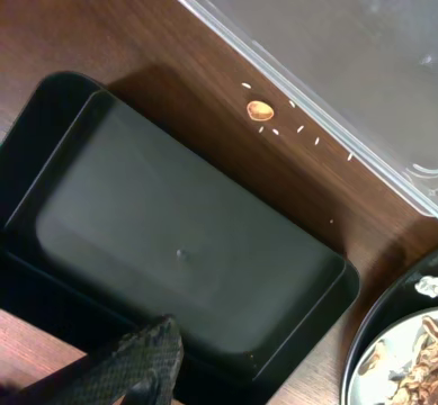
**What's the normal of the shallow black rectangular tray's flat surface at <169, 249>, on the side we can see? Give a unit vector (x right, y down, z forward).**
(-0.26, 0.24, -0.94)

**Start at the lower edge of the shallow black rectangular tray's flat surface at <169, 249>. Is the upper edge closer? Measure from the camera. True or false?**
true

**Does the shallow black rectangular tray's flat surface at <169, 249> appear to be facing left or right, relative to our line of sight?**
left

